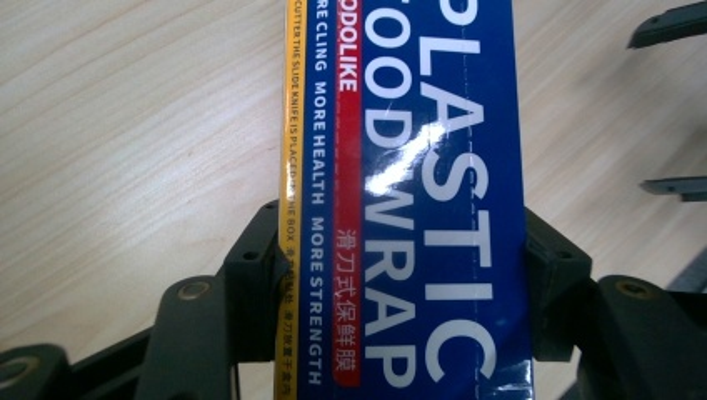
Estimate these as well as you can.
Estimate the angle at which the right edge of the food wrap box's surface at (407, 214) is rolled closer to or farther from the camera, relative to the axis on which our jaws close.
4° farther
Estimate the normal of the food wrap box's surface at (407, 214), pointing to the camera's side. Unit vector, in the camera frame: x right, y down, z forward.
[0.06, -0.16, -0.98]
